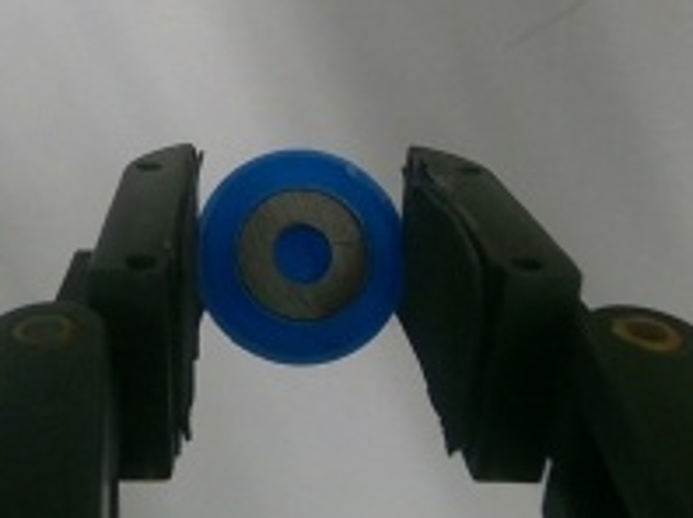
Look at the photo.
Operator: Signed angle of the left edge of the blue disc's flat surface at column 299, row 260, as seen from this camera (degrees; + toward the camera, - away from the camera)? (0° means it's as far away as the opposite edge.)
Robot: 5
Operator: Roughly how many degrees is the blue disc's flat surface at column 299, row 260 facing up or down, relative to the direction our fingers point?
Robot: 18° up.
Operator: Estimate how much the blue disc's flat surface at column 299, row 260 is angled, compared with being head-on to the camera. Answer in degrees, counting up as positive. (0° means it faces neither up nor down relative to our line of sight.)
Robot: -5
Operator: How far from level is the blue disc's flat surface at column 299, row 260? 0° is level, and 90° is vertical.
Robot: 9°.
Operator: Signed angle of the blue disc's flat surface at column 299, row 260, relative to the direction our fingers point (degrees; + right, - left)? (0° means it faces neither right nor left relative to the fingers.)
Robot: 0
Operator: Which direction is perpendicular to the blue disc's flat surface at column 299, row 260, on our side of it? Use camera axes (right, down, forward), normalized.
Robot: x=0.15, y=0.08, z=-0.99
